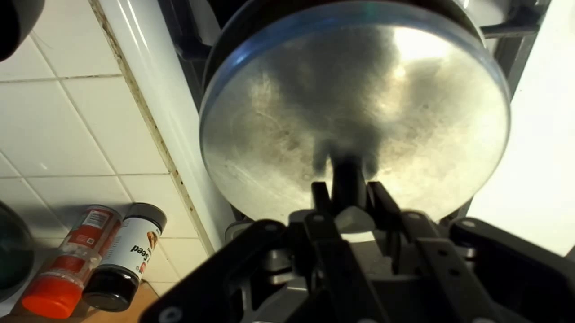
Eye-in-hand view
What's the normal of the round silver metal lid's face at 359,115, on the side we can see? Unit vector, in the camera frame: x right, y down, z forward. x=-0.09, y=0.68, z=-0.73
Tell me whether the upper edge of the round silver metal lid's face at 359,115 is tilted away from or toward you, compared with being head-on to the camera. toward
